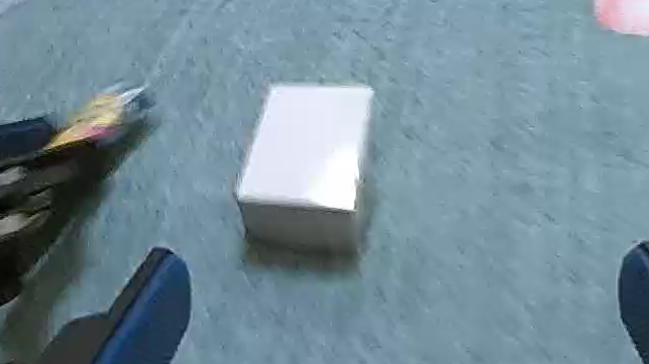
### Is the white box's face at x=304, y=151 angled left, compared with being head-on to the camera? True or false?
True

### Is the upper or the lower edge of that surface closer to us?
Lower

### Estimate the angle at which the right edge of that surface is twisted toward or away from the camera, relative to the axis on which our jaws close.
3° toward

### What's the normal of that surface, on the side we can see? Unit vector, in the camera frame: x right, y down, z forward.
x=-0.15, y=-0.58, z=-0.80

